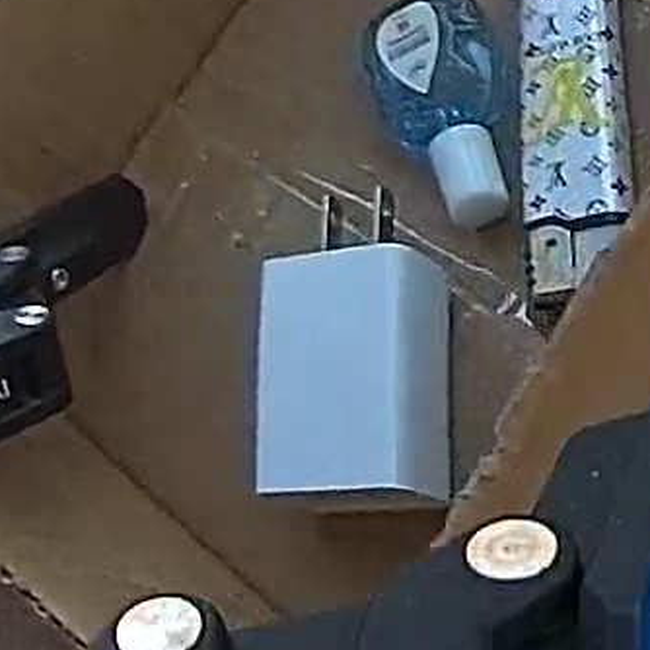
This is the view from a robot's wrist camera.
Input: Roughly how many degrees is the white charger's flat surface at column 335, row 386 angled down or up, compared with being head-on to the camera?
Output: 17° up
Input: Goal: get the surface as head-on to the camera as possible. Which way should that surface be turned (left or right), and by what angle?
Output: turn it 31° right
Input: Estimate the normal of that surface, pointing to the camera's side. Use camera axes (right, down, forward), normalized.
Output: (-0.49, -0.31, -0.81)
